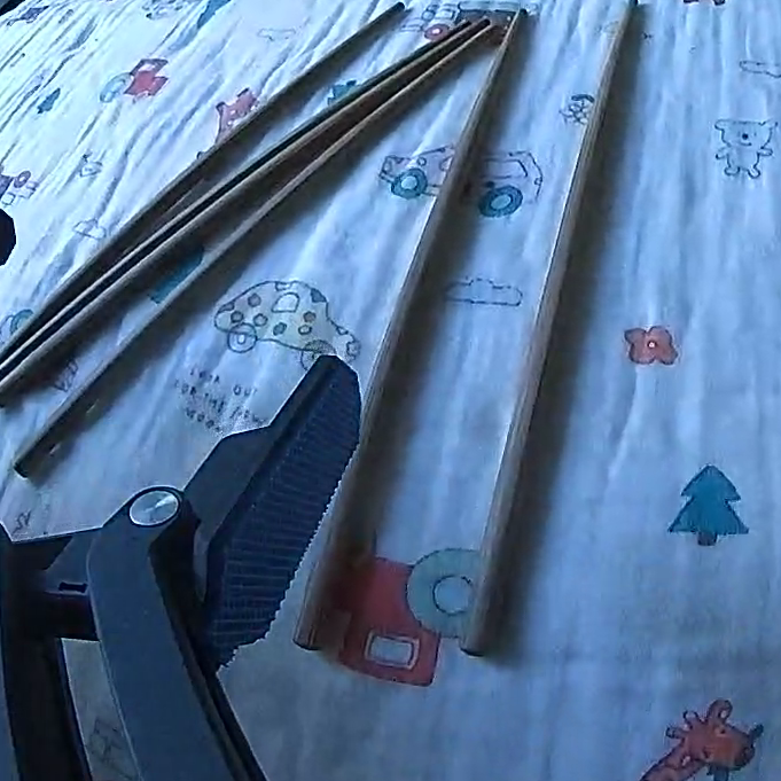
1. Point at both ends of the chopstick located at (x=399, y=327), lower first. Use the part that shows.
(x=300, y=646) and (x=520, y=11)
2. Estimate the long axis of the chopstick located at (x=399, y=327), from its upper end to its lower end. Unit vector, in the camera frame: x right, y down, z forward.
[-0.30, 0.88, -0.37]
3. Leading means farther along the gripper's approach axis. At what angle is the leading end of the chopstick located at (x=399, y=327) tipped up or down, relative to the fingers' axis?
32 degrees up
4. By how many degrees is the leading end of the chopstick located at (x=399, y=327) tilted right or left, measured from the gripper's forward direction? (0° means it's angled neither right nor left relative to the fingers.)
10 degrees right
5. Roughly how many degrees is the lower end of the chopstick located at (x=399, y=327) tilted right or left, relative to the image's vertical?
19 degrees left
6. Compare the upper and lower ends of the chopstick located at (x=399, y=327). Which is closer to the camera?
Lower
